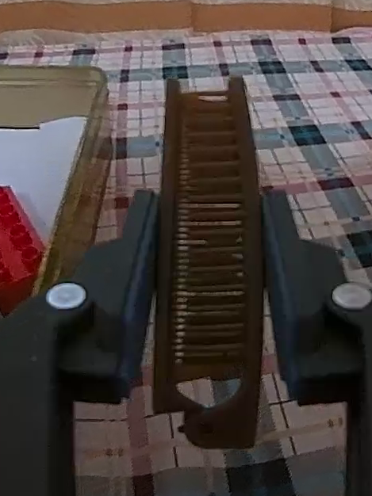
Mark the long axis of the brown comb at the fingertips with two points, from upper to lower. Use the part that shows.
(206, 76) and (211, 449)

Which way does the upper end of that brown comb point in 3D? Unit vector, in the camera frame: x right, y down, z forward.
x=0.02, y=-0.90, z=0.44

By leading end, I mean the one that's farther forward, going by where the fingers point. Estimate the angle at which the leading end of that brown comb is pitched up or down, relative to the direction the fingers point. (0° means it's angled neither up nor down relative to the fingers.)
29 degrees up

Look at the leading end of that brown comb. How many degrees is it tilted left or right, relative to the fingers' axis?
0 degrees

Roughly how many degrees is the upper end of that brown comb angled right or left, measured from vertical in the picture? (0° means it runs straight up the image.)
1 degree left

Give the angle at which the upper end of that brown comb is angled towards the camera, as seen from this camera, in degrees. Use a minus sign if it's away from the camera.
-29

